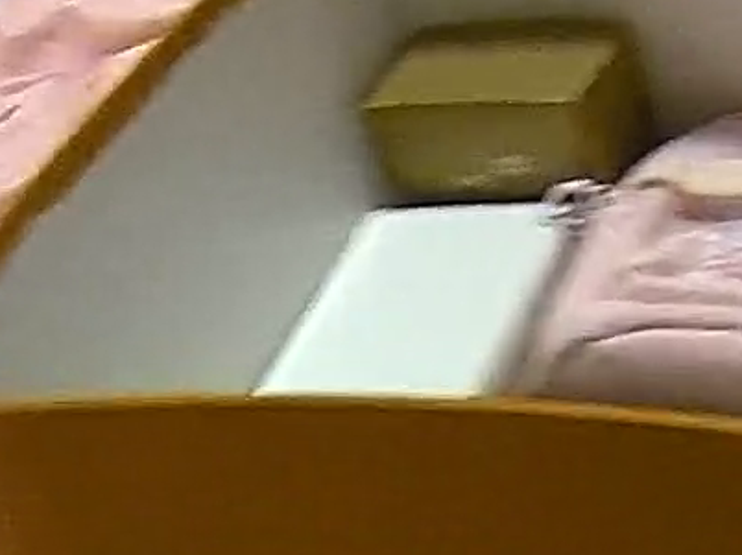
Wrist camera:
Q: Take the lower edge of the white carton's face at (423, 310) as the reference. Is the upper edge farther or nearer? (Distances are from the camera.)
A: Farther.
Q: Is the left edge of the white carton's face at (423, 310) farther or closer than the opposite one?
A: Farther.
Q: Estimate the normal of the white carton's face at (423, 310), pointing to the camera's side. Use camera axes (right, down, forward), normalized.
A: (-0.36, -0.74, -0.57)
